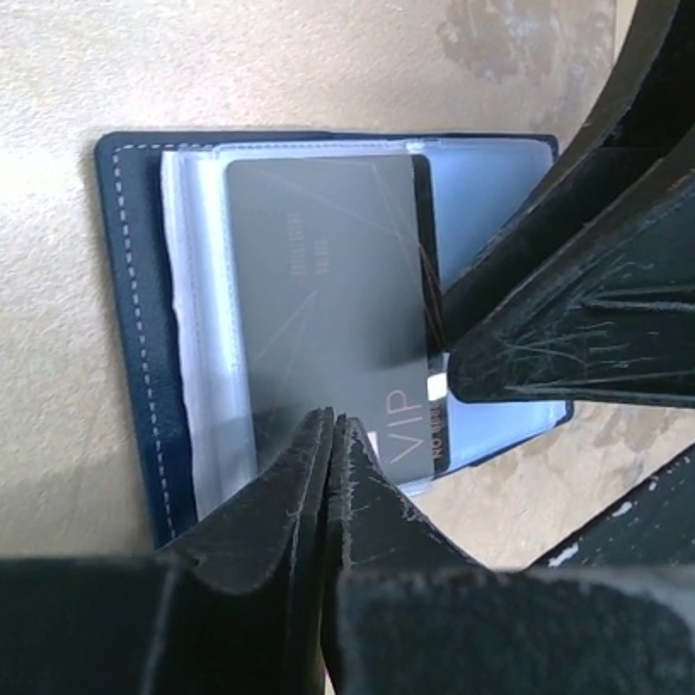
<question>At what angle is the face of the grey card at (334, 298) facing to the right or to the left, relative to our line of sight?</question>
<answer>31 degrees right</answer>
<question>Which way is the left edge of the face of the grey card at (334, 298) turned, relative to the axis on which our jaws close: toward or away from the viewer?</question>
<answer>toward</answer>
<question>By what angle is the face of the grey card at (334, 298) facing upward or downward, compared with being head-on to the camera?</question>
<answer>2 degrees down</answer>
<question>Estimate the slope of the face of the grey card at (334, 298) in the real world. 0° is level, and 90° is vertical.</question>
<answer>5 degrees</answer>
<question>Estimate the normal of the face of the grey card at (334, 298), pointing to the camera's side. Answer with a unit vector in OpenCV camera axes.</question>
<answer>[0.54, 0.08, -0.84]</answer>
